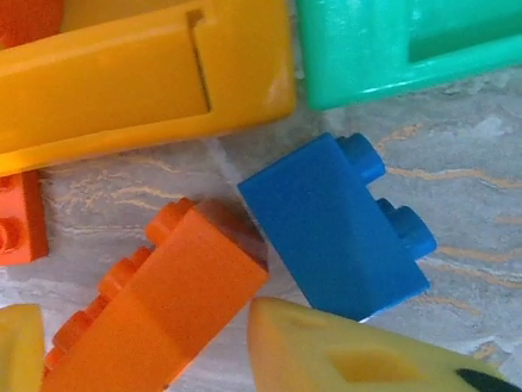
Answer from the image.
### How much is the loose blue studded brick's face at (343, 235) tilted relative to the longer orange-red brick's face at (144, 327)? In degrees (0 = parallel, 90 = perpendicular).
6 deg.

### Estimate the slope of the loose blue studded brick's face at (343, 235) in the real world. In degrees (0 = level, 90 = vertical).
8 deg.

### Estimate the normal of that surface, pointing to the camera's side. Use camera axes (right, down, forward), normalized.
x=0.07, y=-0.01, z=-1.00

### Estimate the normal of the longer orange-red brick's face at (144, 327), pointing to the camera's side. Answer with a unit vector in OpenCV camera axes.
x=0.04, y=0.10, z=-0.99

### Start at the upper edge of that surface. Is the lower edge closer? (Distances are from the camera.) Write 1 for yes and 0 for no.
0

